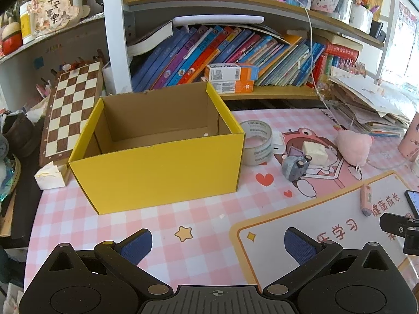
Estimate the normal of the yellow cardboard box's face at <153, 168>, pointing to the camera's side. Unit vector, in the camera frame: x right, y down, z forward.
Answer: (0.22, 0.63, -0.75)
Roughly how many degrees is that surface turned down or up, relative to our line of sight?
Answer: down by 42°
